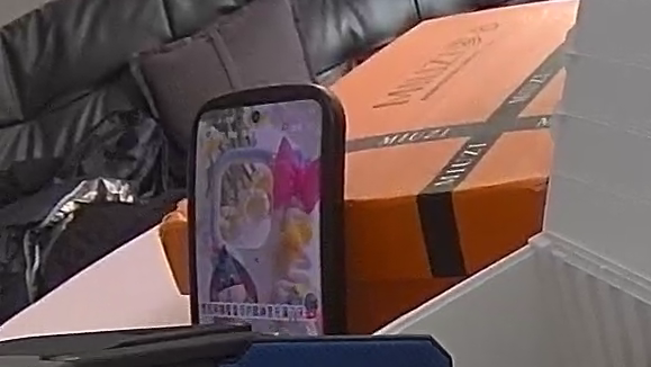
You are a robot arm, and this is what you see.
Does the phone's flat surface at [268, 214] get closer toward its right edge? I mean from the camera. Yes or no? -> Yes
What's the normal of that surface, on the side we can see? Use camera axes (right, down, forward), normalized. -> (-0.60, -0.01, -0.80)
